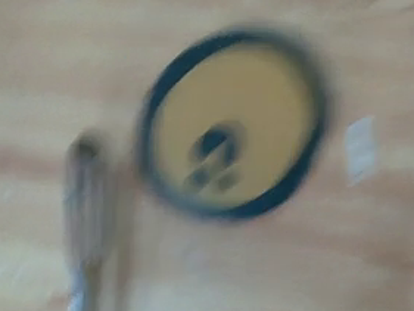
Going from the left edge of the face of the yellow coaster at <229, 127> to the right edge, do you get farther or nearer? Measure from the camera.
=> nearer
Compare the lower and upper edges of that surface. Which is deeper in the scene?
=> upper
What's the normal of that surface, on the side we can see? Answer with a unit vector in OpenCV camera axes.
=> x=-0.24, y=-0.19, z=-0.95
